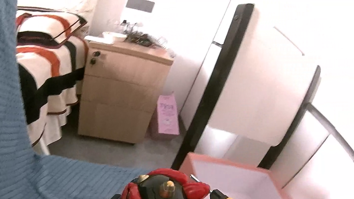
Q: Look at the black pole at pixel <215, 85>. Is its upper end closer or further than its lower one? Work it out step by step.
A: Ends: upper <247, 2>; lower <176, 170>
Axis, lower to upper (right, down, forward): [0.33, -0.90, -0.27]
Result: closer
